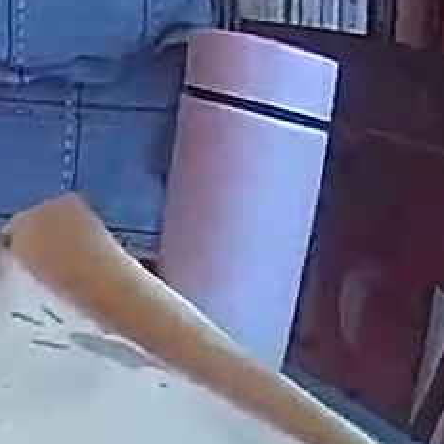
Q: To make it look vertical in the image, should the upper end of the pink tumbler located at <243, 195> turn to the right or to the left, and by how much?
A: Turn it left by 2 degrees.
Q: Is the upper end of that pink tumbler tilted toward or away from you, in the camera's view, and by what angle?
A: Toward by 8 degrees.
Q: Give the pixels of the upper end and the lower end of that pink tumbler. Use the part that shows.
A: <243, 32> and <235, 359>
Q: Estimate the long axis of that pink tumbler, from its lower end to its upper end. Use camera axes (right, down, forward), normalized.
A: [0.09, -0.98, -0.16]
